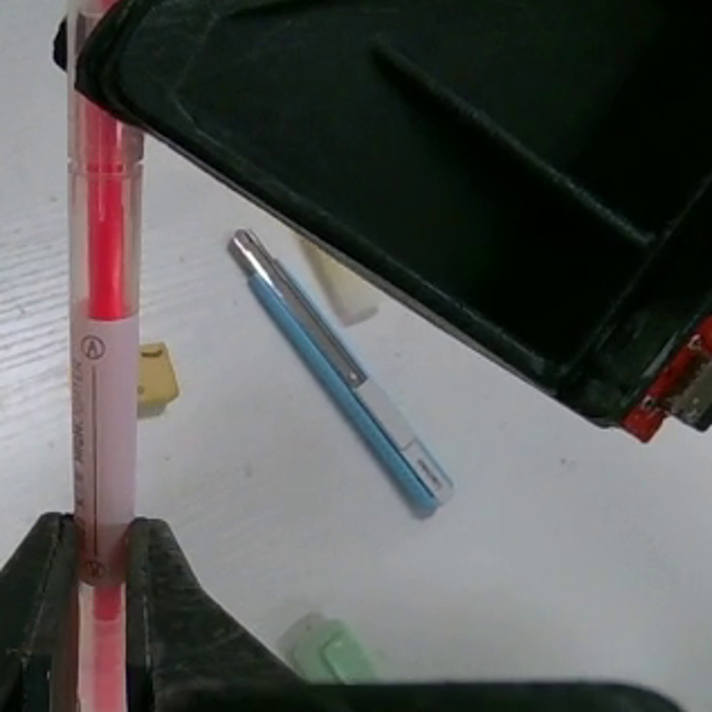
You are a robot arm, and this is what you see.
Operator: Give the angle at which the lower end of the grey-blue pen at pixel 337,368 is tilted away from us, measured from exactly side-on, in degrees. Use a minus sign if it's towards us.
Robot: 4
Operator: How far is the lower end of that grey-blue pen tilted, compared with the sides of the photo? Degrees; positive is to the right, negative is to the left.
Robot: 38
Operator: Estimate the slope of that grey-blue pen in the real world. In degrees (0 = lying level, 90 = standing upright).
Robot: 2 deg
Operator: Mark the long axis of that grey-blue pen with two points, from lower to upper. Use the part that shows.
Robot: 442,504 and 233,235
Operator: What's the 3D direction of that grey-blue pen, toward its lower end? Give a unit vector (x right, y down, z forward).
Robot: (0.61, 0.79, 0.06)
